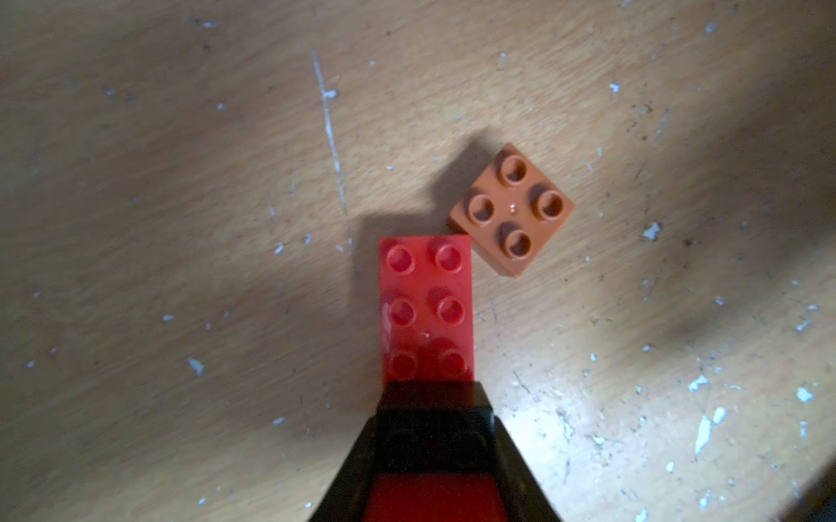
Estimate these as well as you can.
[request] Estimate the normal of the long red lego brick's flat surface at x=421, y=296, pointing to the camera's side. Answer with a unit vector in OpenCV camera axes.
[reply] [-0.04, -0.01, -1.00]
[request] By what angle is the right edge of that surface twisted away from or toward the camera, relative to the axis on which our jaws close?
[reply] 0 deg
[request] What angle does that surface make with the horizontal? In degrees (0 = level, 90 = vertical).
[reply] 3 deg
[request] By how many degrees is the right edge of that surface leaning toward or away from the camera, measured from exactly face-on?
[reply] Toward by 2 deg
